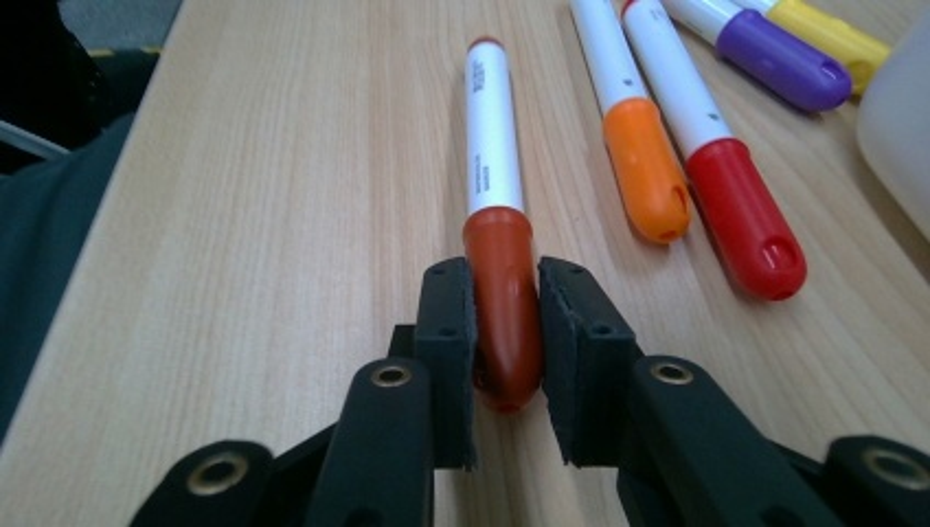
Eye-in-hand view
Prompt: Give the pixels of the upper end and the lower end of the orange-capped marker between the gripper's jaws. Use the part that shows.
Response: column 480, row 38 and column 516, row 411

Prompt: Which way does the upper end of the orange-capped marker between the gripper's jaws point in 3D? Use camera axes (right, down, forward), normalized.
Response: (-0.04, -0.84, 0.54)

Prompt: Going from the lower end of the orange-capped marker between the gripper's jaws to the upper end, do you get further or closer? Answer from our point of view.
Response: Further

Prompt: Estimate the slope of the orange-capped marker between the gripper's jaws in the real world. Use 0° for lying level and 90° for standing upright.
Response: 1 deg

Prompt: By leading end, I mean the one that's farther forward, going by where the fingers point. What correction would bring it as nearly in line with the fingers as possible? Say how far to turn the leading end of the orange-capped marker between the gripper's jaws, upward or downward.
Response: Turn it down by 39 deg

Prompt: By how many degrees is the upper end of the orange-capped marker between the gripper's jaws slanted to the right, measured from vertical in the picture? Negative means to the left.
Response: -6

